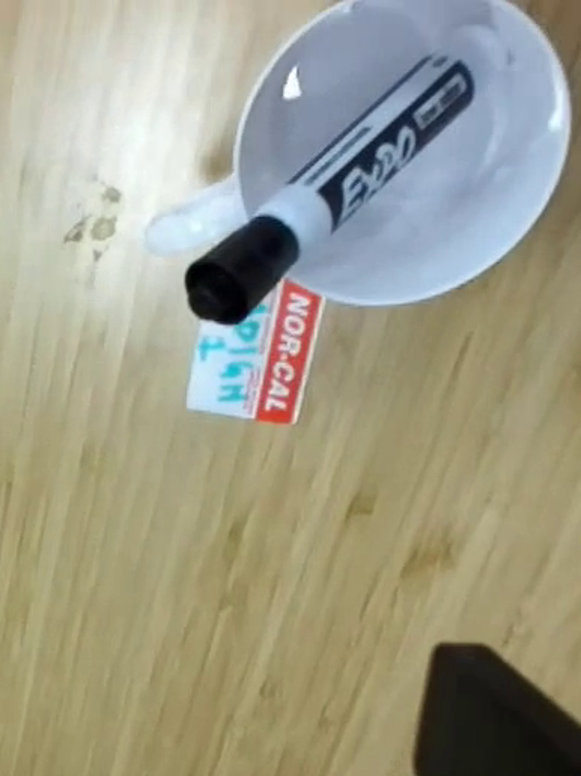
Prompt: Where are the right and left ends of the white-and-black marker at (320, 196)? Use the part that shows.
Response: (464, 63) and (194, 312)

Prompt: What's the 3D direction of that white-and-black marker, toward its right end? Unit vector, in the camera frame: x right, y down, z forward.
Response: x=0.58, y=-0.60, z=0.55

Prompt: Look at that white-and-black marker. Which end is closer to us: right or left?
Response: left

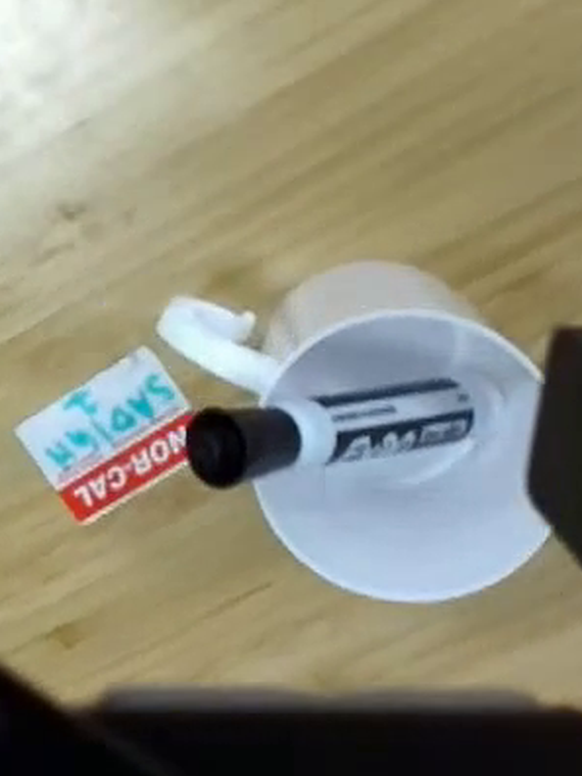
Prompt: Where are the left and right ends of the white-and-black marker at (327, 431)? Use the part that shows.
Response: (186, 452) and (474, 409)

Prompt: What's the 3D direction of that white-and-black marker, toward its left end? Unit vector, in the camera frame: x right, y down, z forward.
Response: x=-0.68, y=0.10, z=-0.72

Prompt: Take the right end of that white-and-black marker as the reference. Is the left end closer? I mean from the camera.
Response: yes

